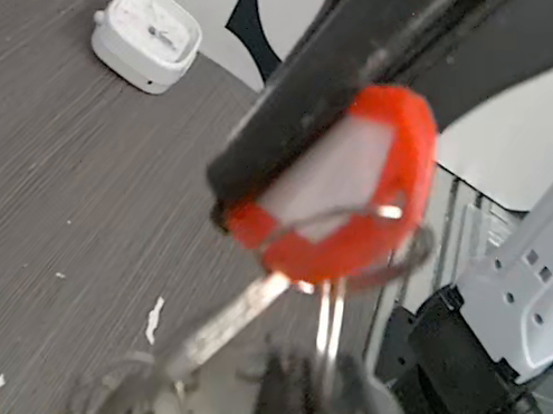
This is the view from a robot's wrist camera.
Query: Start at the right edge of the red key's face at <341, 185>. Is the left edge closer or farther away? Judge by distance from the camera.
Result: Farther away
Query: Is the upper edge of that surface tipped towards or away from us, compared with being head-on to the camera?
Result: Away
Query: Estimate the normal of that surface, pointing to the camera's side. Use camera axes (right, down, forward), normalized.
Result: (-0.64, -0.36, -0.68)
